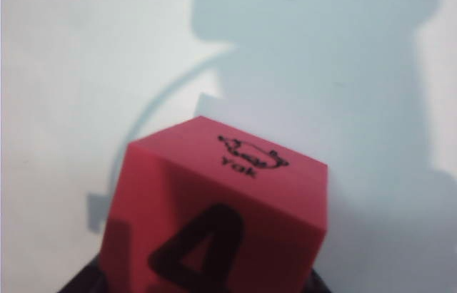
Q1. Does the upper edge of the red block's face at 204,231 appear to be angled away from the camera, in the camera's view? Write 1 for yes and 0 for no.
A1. 0

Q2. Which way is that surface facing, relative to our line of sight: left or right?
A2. Left.

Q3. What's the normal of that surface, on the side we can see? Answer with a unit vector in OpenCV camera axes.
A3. [-0.24, 0.21, -0.95]

